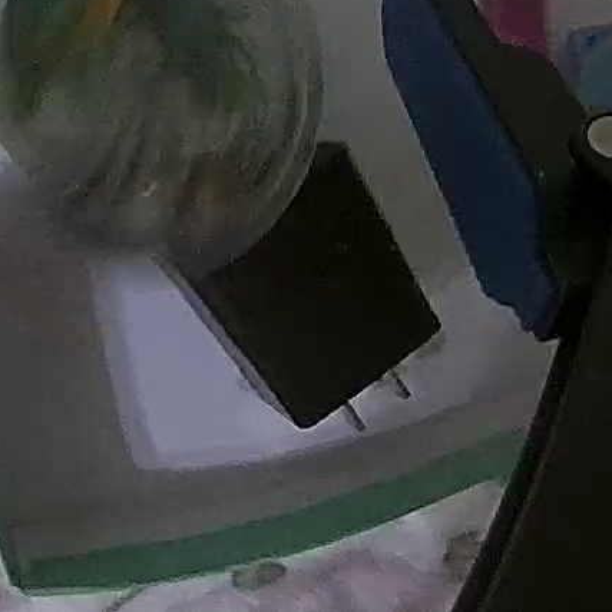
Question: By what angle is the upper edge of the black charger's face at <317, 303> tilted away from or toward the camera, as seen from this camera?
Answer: Toward by 15°.

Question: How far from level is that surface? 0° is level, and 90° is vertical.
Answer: 6°.

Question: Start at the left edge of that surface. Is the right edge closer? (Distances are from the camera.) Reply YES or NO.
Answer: NO

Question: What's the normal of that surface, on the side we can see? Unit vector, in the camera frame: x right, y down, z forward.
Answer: [0.40, 0.24, -0.88]

